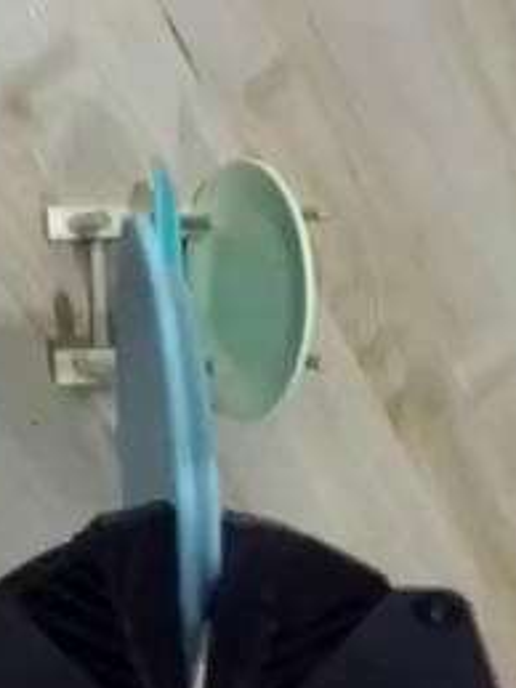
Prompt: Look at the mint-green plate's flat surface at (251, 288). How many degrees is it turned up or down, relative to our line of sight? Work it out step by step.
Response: Normal (right, down, forward): x=-0.86, y=0.05, z=-0.50
Result: down by 2°

